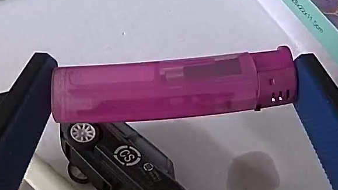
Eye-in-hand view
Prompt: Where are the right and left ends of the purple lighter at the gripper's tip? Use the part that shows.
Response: (x=295, y=74) and (x=51, y=96)

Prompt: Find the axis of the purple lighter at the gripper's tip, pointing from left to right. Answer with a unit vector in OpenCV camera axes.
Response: (1.00, -0.09, 0.01)

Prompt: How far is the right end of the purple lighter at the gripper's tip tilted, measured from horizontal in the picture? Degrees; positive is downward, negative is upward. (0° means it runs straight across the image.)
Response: -5

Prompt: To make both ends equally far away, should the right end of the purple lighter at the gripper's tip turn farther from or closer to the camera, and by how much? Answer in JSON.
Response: {"turn": "closer", "degrees": 2}

